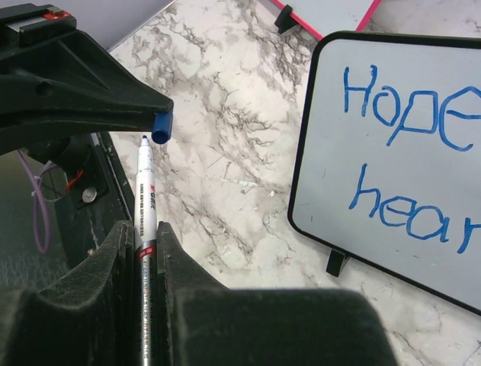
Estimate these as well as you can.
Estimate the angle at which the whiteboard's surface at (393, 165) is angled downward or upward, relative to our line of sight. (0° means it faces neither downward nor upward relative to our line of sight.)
Downward by 26 degrees.
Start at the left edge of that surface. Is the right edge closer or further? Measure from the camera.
Closer.
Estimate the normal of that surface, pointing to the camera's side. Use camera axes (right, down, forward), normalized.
[-0.57, 0.45, -0.69]
